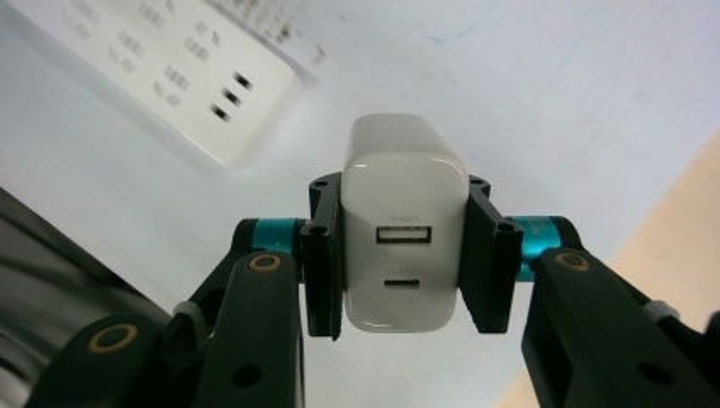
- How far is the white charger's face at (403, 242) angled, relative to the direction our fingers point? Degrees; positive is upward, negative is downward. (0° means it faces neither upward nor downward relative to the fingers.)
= 0
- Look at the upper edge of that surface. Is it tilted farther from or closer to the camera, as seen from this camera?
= Closer to the camera
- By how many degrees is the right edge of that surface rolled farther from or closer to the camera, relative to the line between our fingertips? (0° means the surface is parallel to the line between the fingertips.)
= Farther from the camera by 1 degree
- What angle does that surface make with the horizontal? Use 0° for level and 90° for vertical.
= 16 degrees
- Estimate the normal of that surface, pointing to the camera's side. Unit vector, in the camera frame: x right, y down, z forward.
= (0.03, 0.30, -0.95)
